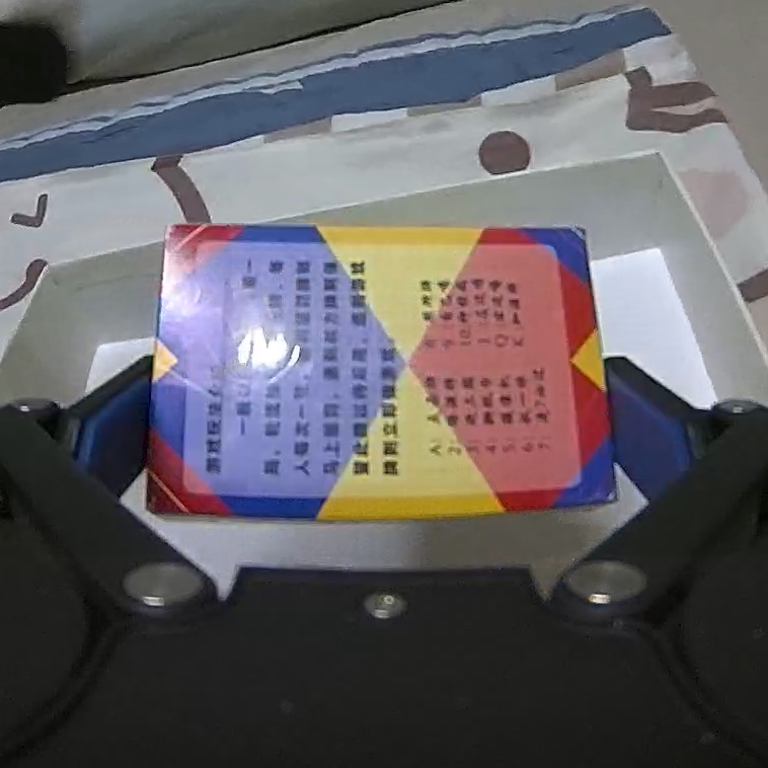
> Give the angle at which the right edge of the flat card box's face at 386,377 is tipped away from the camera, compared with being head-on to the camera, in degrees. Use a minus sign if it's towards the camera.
4
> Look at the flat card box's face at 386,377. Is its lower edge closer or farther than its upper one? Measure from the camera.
Closer.
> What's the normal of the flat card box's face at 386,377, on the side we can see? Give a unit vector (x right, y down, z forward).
x=0.06, y=-0.23, z=-0.97
